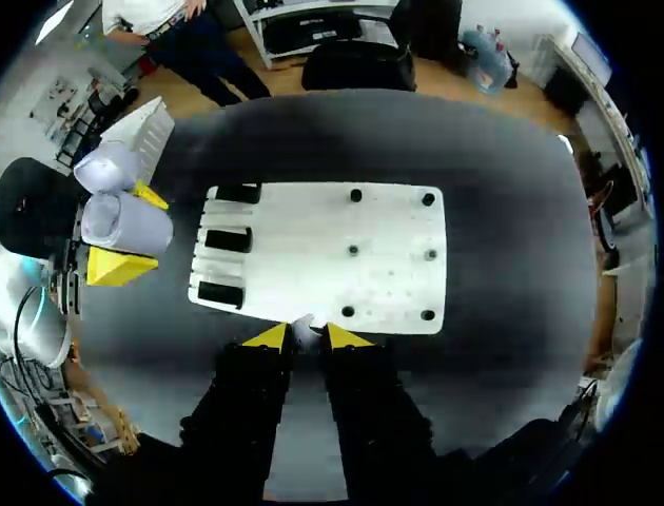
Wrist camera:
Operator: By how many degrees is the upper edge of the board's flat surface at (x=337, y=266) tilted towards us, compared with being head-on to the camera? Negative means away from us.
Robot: -7
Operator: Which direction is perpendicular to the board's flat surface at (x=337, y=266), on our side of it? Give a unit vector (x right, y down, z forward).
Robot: x=-0.11, y=-0.18, z=-0.98
